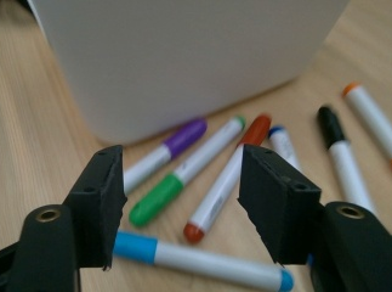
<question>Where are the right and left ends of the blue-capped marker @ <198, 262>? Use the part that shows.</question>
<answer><293, 282> and <115, 244></answer>
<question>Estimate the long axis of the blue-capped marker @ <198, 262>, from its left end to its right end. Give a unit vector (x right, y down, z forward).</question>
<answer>x=0.98, y=0.19, z=0.07</answer>
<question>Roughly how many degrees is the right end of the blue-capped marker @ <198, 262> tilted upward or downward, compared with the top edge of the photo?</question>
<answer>12° down</answer>
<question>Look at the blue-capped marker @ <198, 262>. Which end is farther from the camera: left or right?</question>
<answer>right</answer>
